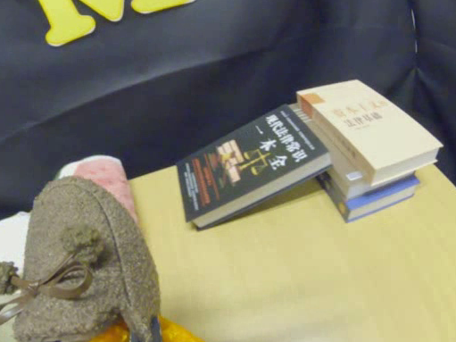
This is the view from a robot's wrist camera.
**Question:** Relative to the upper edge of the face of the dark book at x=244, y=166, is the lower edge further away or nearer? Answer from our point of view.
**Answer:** nearer

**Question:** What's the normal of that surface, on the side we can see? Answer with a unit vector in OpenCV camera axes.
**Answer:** [-0.43, -0.57, -0.70]

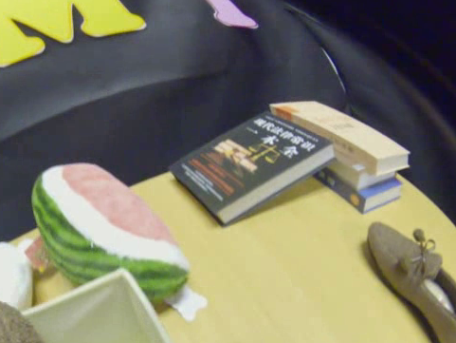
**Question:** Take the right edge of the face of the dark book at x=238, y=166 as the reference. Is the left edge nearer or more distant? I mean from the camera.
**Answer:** more distant

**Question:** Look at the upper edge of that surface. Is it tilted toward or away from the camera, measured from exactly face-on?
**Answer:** away

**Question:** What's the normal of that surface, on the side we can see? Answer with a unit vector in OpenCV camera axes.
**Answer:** [-0.29, -0.70, -0.65]

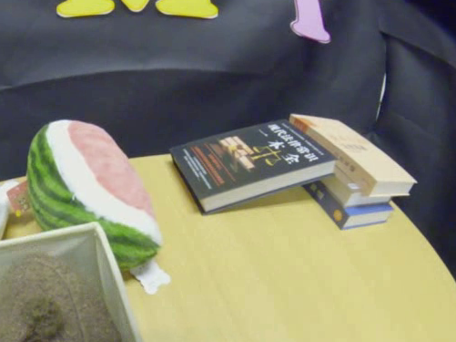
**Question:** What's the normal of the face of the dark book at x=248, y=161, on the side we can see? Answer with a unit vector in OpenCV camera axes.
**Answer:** [-0.08, -0.76, -0.65]

